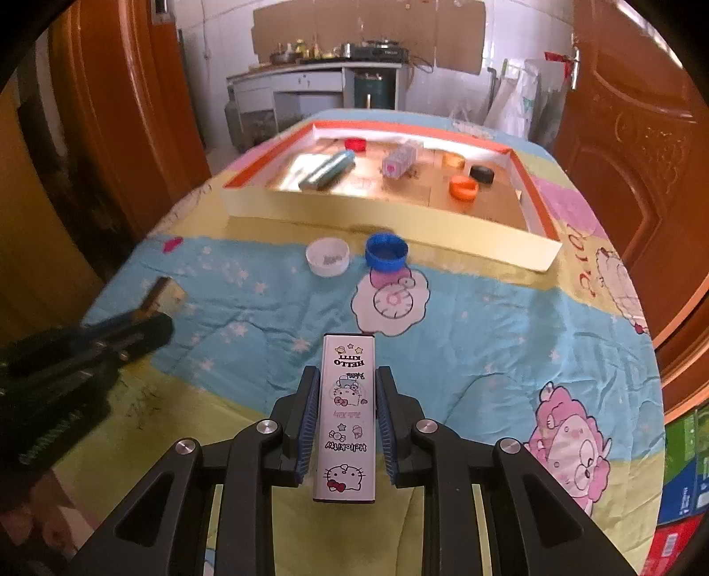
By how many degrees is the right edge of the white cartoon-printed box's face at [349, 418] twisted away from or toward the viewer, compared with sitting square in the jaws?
0 deg

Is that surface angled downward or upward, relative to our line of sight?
Upward

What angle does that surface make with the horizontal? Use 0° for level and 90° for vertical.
3 deg

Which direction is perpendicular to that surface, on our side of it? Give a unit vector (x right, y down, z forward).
[0.02, -0.67, -0.75]

